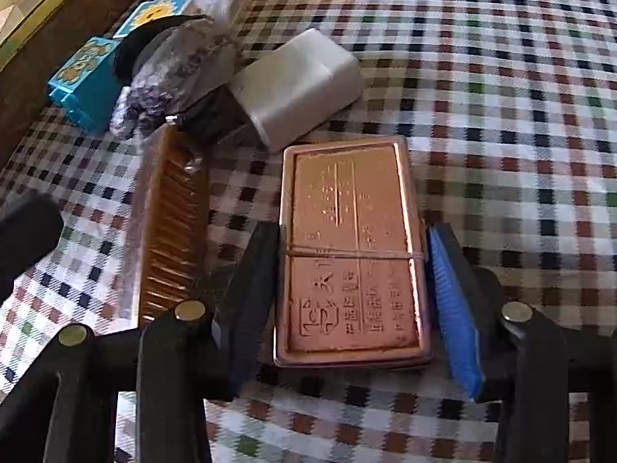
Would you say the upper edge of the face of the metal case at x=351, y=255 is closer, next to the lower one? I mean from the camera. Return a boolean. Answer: False
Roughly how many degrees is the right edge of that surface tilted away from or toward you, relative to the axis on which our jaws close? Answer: 7 degrees toward
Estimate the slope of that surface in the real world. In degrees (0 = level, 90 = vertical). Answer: 1 degree
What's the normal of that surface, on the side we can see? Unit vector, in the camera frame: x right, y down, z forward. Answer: (-0.21, -0.42, -0.89)
